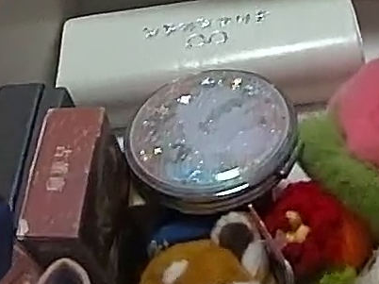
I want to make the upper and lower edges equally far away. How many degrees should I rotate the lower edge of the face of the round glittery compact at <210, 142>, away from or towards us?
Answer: turn it 40° away from us
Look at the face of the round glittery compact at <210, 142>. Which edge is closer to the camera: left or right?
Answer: right
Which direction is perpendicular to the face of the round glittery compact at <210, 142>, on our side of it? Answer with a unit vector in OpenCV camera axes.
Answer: [-0.19, -0.64, -0.75]
